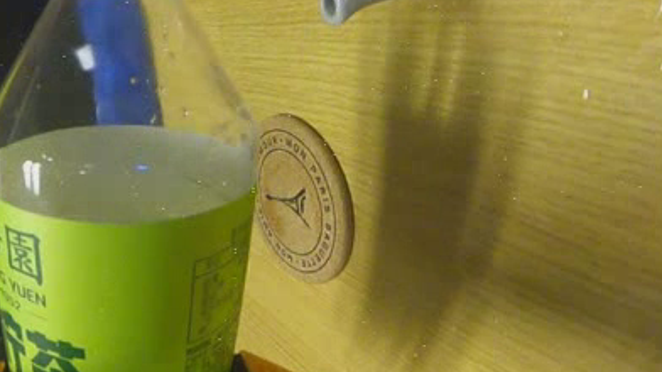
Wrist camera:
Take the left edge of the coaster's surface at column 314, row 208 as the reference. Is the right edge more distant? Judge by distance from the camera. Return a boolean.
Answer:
false
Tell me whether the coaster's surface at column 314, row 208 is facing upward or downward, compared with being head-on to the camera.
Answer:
down
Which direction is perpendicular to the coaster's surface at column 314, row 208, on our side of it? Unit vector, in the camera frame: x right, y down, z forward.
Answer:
x=-0.78, y=0.26, z=-0.57
